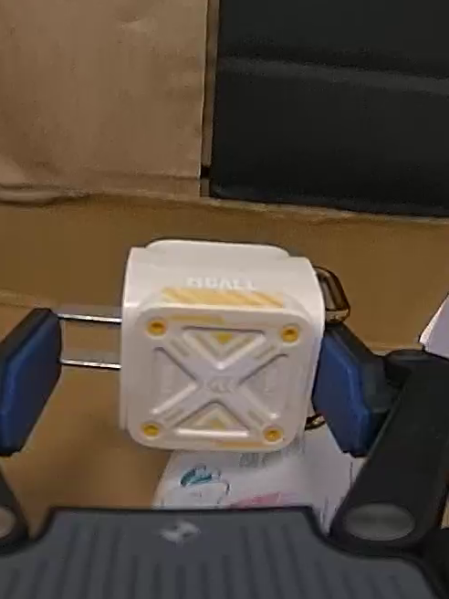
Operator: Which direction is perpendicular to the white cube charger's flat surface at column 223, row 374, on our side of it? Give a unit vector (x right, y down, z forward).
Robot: [0.04, 0.46, -0.88]
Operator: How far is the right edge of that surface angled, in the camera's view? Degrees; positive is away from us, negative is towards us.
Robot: 2
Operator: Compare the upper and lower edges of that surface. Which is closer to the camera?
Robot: upper
